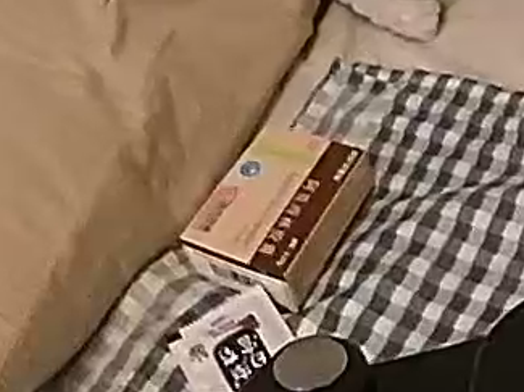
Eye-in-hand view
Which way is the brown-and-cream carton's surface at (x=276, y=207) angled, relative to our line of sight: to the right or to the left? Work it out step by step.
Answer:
Normal (right, down, forward): x=-0.25, y=-0.71, z=-0.66
Result: left
